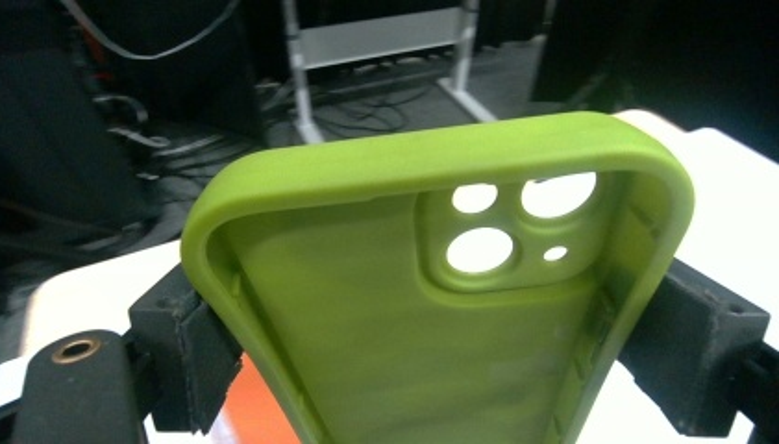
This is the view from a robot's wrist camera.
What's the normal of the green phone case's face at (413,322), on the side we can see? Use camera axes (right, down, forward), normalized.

x=0.07, y=0.54, z=-0.84

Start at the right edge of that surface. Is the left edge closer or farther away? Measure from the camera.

Closer

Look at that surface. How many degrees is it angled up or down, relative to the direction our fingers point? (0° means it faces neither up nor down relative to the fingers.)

15° down

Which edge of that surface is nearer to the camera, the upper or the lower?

The upper edge

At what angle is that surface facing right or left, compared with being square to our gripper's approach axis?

4° right

